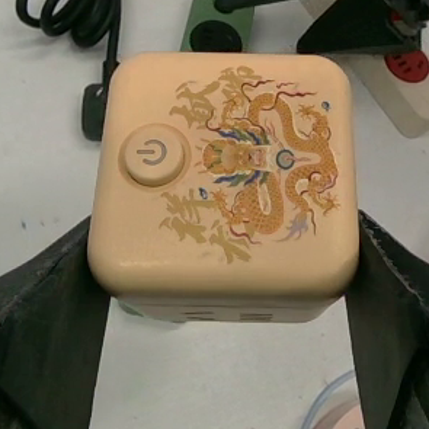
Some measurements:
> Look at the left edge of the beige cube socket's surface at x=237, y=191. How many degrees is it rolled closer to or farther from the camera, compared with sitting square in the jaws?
Closer by 1 degree
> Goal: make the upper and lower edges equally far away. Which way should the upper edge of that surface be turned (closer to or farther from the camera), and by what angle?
Turn it closer to the camera by 11 degrees
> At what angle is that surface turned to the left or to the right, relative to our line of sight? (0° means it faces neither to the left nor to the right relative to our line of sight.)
Left by 1 degree
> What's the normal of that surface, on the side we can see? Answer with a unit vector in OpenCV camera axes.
x=-0.05, y=-0.16, z=-0.99
